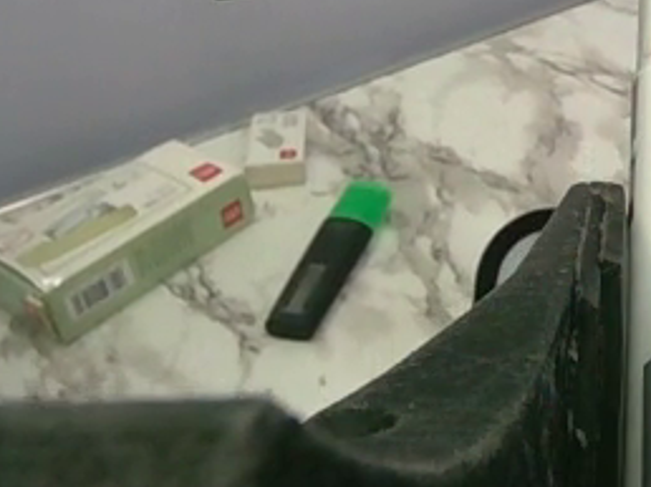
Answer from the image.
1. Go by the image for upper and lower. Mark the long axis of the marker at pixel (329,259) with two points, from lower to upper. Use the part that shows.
(279,338) and (377,182)
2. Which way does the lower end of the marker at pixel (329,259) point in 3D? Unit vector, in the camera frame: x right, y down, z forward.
x=-0.39, y=0.64, z=-0.66
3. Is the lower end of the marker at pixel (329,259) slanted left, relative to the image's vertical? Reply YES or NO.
YES
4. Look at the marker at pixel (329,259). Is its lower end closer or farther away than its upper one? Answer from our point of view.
Closer
